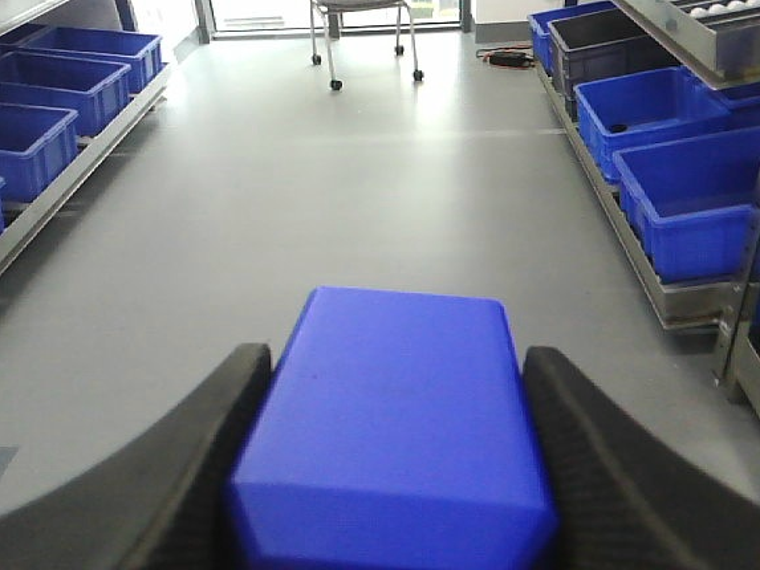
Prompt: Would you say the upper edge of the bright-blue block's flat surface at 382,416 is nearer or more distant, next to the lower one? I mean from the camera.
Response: More distant

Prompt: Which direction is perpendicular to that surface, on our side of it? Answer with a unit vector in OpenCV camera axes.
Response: x=0.01, y=-0.88, z=-0.48

